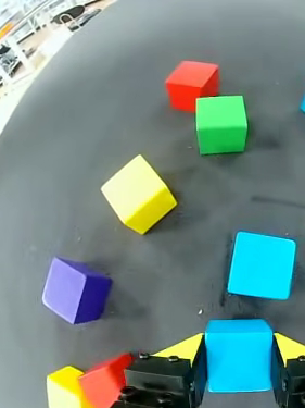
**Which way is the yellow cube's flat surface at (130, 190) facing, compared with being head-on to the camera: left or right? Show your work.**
Normal (right, down, forward): (-0.31, -0.32, -0.89)
Result: left

